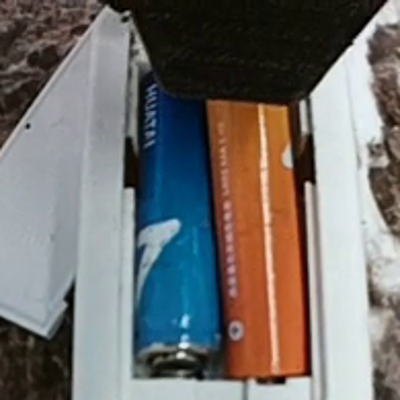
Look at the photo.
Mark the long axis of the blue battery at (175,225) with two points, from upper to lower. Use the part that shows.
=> (174,73) and (177,376)
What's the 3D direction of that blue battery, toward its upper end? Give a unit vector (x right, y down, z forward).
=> [-0.02, -0.89, 0.45]
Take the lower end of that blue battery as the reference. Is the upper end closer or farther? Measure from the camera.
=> Farther
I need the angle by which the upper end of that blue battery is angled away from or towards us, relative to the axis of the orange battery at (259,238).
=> Away from us by 2°
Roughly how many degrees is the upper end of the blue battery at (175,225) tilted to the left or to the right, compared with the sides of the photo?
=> To the left by 1°
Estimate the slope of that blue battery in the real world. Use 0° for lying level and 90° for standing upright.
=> 1°
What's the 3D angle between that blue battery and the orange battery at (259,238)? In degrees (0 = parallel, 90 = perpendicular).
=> 3°
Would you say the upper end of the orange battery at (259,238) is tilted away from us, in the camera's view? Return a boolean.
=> True
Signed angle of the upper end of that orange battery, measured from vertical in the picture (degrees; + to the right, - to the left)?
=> -4
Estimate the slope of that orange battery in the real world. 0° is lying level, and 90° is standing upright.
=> 3°
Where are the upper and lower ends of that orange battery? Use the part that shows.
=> (249,98) and (267,379)
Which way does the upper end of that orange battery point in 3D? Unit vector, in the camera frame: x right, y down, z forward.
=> [-0.04, -0.91, 0.41]
